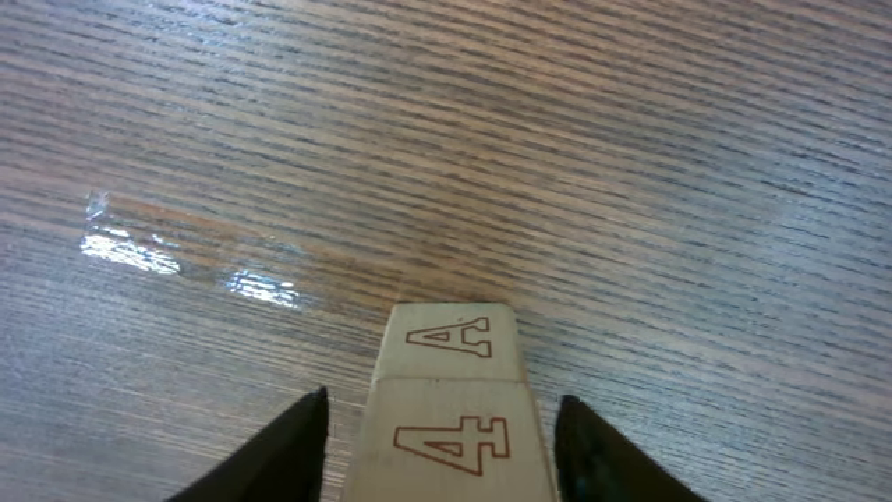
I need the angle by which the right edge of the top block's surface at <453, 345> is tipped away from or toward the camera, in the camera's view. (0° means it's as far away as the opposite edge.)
away from the camera by 3 degrees
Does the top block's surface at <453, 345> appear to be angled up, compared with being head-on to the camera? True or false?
true
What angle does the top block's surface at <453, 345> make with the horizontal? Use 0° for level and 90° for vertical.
89 degrees
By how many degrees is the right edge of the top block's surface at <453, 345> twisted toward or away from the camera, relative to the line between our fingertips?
0 degrees
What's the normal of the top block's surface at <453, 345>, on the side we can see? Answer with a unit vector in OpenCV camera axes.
x=0.02, y=-0.93, z=-0.37
